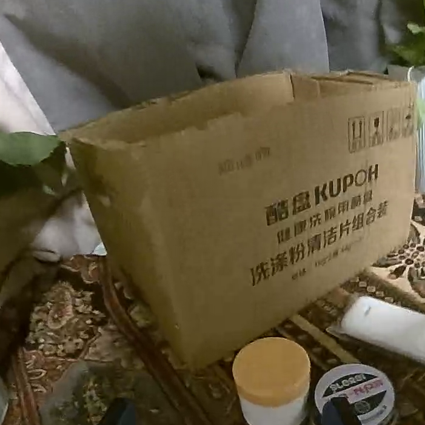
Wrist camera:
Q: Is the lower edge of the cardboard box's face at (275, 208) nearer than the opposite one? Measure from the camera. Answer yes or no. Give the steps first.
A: Normal (right, down, forward): [0.51, 0.30, -0.81]
Result: No.
